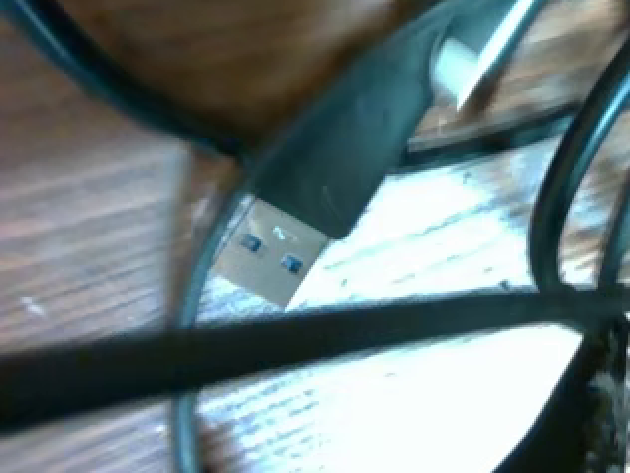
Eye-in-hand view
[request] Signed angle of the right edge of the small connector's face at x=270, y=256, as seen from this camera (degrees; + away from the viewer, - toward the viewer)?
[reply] 1
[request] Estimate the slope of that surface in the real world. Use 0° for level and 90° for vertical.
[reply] 1 degree
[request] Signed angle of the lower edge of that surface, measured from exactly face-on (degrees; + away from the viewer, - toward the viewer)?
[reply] 34
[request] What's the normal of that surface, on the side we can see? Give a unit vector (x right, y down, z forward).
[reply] (0.06, 0.53, -0.84)
